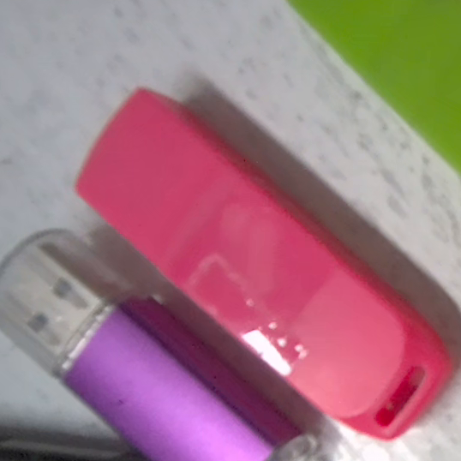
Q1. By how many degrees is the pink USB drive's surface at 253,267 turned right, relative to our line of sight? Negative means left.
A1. -35

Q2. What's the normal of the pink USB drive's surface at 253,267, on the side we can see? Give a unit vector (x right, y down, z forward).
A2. [-0.59, -0.08, -0.80]

